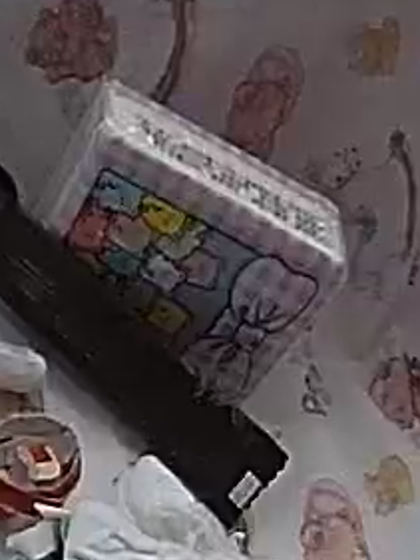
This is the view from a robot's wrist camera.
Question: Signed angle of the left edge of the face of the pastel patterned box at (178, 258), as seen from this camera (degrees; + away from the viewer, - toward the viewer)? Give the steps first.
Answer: Normal (right, down, forward): x=-0.02, y=0.61, z=-0.79
Result: 3

